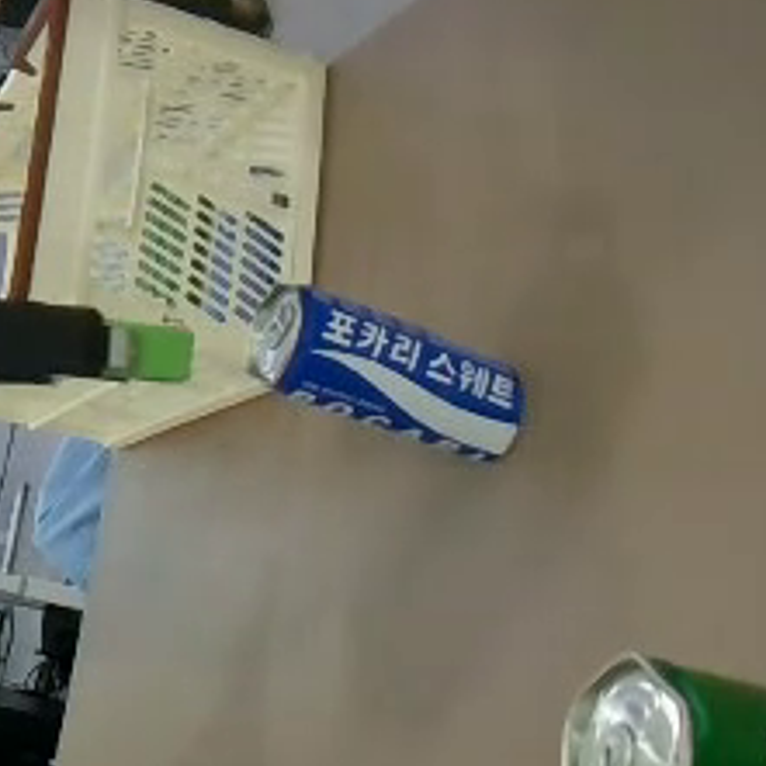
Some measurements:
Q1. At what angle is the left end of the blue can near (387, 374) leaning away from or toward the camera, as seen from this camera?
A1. 26 deg toward the camera.

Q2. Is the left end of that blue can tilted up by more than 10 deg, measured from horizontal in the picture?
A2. Yep.

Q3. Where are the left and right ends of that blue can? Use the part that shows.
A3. (254, 327) and (519, 425)

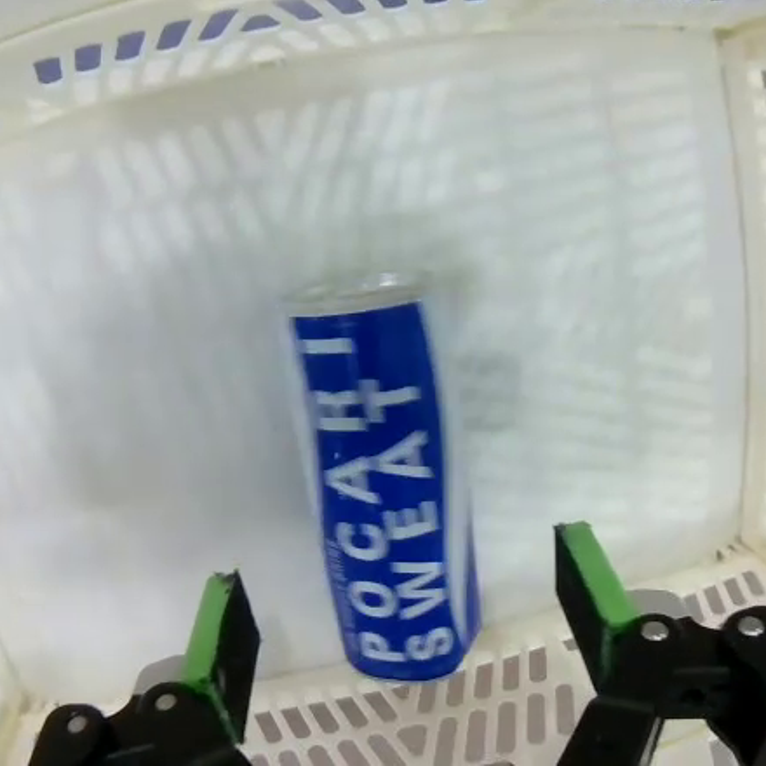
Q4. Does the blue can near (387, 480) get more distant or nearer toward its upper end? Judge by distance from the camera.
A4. Nearer.

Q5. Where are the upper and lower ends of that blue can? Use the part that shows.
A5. (358, 279) and (417, 681)

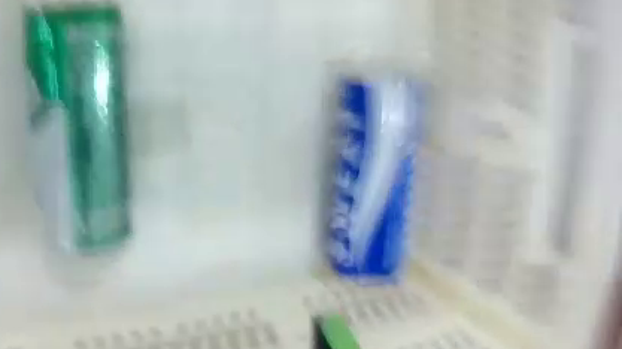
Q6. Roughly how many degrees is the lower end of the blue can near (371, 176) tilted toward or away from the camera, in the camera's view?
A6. 14 deg away from the camera.

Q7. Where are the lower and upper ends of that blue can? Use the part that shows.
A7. (356, 280) and (380, 71)

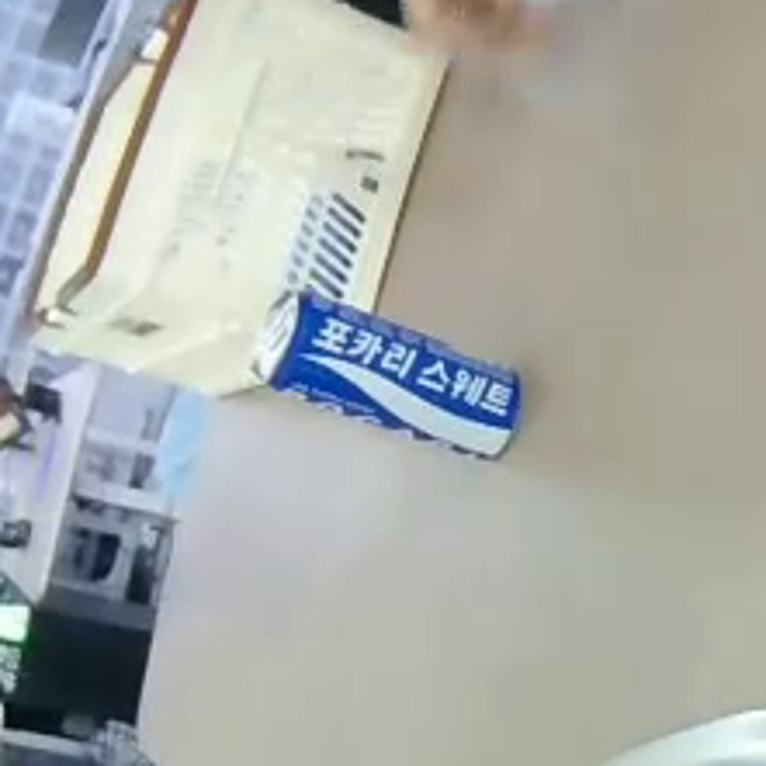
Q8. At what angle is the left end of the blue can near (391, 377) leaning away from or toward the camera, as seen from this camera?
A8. 19 deg toward the camera.

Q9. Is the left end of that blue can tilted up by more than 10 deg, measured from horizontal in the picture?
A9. Yep.

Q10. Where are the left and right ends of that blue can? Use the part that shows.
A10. (264, 333) and (517, 423)

